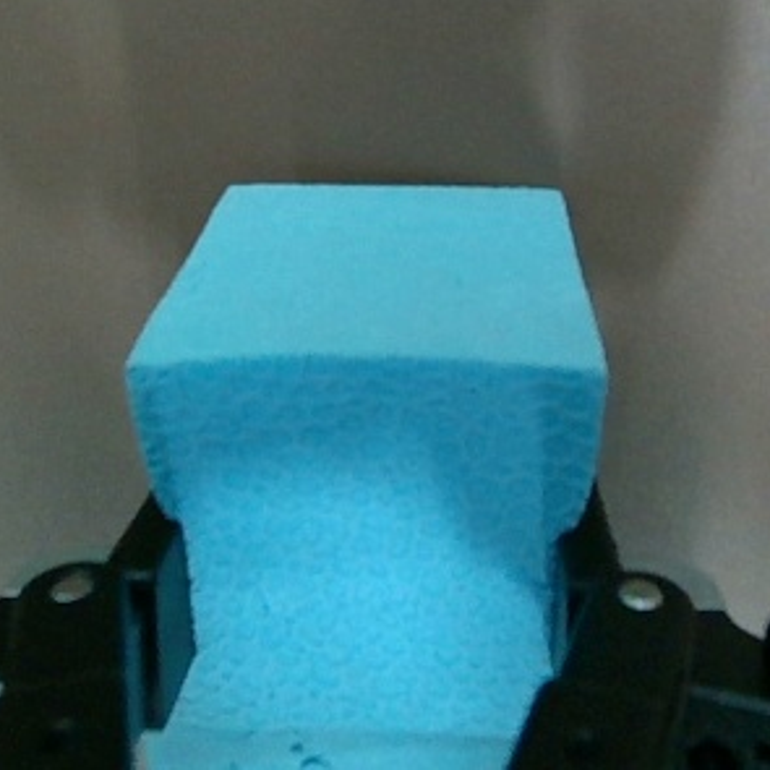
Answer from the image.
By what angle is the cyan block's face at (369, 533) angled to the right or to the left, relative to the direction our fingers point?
left by 1 deg
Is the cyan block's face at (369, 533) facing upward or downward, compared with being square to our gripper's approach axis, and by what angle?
down by 13 deg
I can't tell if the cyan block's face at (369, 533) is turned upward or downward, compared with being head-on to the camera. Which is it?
down
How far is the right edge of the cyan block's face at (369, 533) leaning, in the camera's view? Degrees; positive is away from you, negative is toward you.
-6
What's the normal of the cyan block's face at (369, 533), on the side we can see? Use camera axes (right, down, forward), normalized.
[-0.08, 0.52, -0.85]
